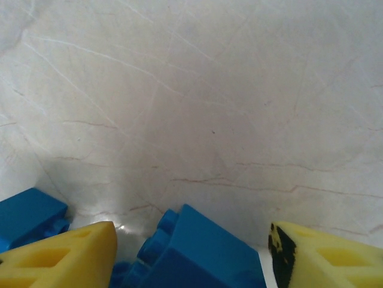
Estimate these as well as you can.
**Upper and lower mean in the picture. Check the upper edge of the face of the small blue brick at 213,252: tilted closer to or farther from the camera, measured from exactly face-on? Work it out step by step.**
Normal (right, down, forward): [0.51, -0.82, -0.26]
Result: farther

